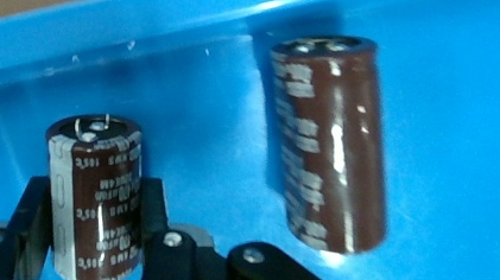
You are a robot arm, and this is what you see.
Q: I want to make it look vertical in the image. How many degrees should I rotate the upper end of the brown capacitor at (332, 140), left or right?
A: Turn it 4 degrees right.
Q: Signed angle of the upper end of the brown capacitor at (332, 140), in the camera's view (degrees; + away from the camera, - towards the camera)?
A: -24
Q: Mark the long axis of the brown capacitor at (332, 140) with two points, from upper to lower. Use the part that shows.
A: (324, 36) and (339, 252)
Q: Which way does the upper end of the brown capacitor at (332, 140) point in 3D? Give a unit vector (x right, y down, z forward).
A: [-0.07, -0.92, -0.39]
